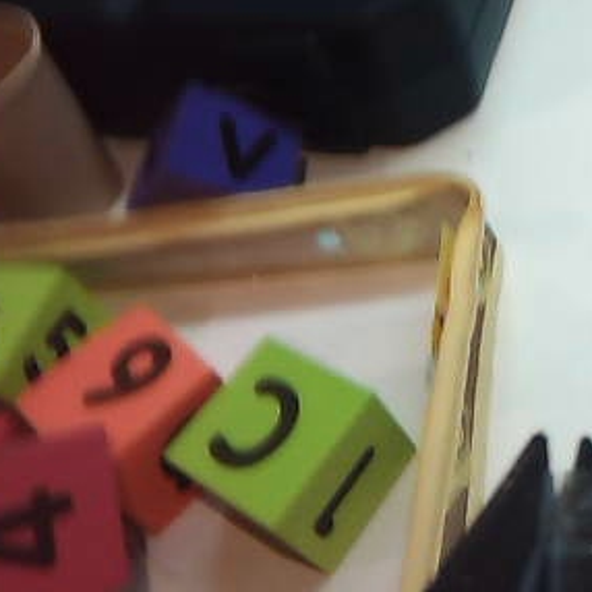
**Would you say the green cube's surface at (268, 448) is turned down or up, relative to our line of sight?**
up

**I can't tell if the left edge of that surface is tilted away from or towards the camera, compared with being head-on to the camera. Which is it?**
away

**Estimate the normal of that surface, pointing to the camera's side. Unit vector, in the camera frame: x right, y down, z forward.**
(-0.38, -0.54, -0.76)

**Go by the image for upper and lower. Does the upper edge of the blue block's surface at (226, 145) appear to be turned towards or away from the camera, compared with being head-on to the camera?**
away

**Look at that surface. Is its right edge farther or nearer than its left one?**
farther

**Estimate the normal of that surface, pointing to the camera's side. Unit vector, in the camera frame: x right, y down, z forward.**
(0.41, -0.41, -0.82)

